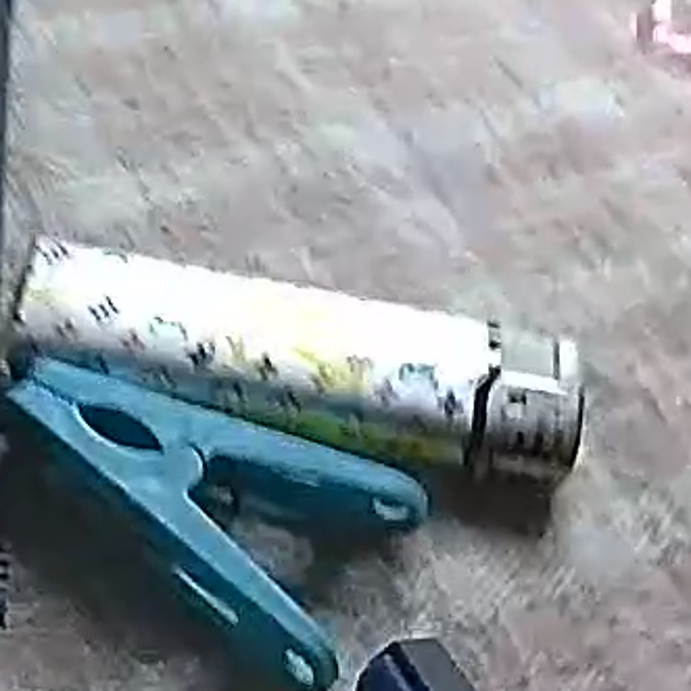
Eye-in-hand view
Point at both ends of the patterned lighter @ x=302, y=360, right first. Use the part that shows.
x=584, y=434 and x=18, y=287
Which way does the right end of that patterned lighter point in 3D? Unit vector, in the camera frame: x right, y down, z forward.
[0.96, 0.25, 0.09]
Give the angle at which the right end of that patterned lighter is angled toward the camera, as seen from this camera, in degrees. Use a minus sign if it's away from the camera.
-4
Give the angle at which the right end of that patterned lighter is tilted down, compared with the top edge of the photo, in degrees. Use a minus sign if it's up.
15
